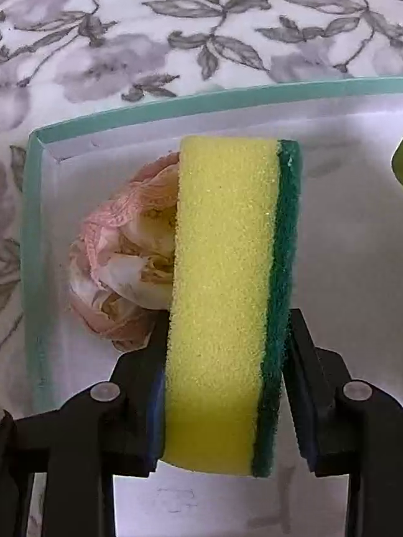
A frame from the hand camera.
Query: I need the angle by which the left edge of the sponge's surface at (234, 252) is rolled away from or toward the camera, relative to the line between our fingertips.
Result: Away from the camera by 7°.
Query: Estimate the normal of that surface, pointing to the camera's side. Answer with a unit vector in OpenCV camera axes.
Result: (-0.16, 0.08, -0.98)
